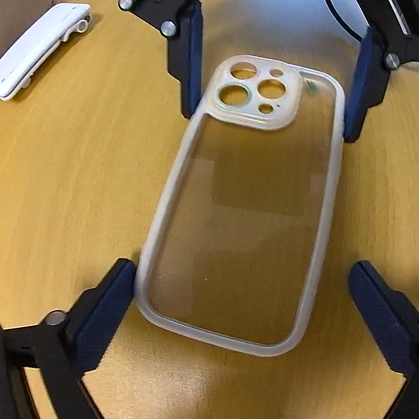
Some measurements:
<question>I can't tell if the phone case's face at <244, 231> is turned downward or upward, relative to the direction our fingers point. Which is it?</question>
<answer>Upward.</answer>
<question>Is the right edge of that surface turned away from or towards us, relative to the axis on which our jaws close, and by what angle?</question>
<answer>0°.</answer>
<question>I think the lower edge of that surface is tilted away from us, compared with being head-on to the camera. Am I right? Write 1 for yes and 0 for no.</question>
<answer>0</answer>
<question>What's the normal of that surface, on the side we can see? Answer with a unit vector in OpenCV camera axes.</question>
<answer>(-0.11, -0.26, -0.96)</answer>
